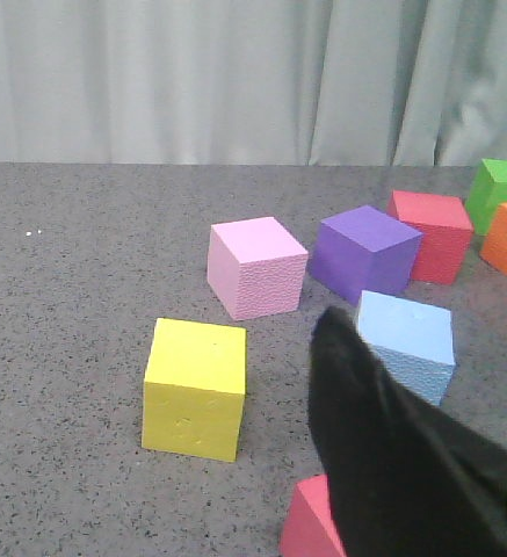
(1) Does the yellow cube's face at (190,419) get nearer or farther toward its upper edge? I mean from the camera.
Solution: nearer
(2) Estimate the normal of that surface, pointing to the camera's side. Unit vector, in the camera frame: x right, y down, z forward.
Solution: [-0.01, 0.58, -0.82]
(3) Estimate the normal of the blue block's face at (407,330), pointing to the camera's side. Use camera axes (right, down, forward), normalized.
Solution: [0.14, -0.81, -0.57]
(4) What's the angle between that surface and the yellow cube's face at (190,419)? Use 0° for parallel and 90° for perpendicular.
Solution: 90 degrees
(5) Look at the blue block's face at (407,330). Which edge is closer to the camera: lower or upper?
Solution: the lower edge
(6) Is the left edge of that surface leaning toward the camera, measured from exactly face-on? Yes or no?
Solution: yes
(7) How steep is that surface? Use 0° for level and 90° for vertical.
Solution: 1 degree
